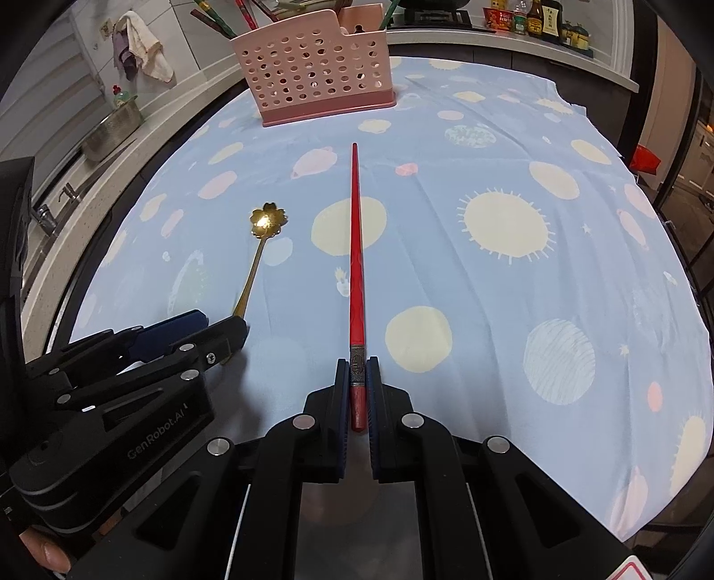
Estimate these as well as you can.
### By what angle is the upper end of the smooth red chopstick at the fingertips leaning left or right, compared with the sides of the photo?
left by 1 deg

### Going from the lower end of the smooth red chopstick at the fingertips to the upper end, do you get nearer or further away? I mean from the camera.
further away

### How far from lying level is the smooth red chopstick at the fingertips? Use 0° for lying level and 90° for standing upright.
2 deg

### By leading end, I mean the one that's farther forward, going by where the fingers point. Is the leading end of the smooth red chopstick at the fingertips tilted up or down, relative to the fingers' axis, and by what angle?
up by 44 deg

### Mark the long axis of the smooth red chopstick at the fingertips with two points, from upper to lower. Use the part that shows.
<354, 143> and <359, 432>

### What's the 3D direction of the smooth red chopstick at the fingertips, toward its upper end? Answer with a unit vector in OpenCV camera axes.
[-0.01, -0.83, 0.55]

